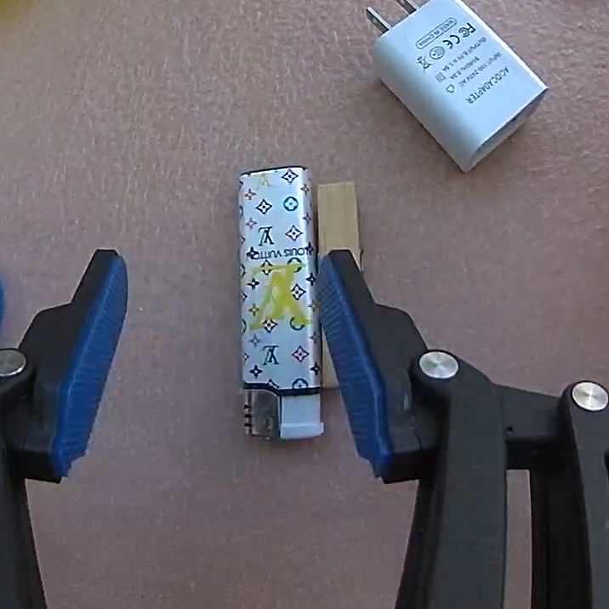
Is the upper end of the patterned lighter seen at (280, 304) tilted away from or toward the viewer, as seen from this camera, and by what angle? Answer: Away by 4 degrees.
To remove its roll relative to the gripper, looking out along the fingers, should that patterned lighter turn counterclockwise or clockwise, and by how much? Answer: Turn it CW by 1 degree.
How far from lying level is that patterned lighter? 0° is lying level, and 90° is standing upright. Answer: 1 degree.
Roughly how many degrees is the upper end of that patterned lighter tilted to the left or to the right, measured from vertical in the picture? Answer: Left by 2 degrees.
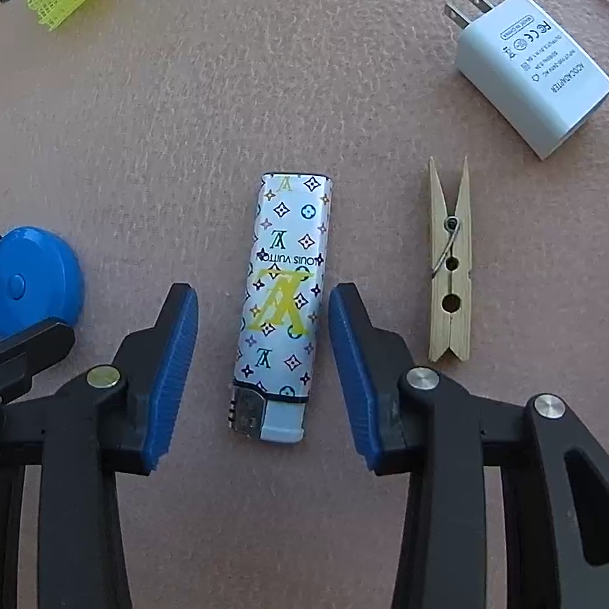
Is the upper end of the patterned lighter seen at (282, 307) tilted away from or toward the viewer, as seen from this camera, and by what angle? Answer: Away by 1 degree.
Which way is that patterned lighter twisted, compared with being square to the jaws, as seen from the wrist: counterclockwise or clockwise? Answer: CW.
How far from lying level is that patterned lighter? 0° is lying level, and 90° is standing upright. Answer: 0 degrees.
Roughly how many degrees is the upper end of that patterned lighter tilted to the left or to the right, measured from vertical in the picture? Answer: Right by 8 degrees.
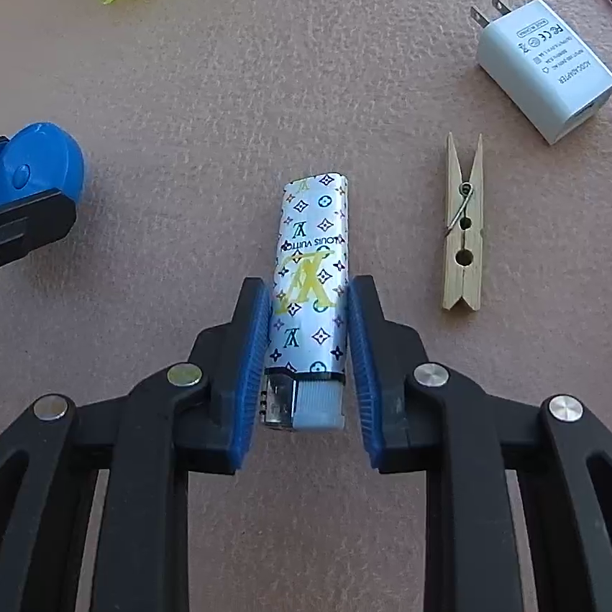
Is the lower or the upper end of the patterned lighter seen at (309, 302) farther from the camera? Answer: Upper.
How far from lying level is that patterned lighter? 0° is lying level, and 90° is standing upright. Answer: 9 degrees.
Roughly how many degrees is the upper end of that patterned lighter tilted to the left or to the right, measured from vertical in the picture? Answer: Right by 2 degrees.
